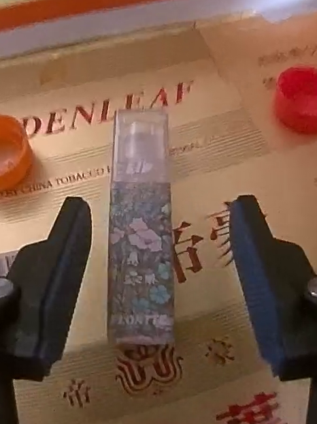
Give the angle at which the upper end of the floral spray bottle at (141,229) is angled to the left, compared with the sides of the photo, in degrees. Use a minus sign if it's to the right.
0
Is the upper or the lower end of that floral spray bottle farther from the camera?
The upper end.
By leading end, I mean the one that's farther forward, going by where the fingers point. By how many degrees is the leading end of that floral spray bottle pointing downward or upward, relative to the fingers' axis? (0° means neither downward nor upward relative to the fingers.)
38° upward.
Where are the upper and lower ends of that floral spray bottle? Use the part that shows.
(141,109) and (141,348)
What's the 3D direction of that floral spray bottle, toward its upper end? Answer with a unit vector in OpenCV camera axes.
x=-0.02, y=-0.93, z=0.36
